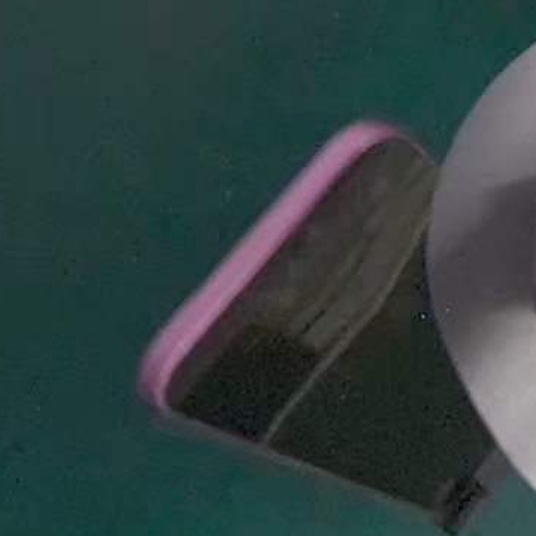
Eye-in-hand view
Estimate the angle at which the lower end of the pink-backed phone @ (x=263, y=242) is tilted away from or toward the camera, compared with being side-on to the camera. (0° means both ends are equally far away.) away by 2°
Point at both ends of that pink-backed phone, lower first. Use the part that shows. (x=129, y=392) and (x=377, y=112)
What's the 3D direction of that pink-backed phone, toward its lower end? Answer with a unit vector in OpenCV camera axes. [-0.62, 0.79, 0.05]
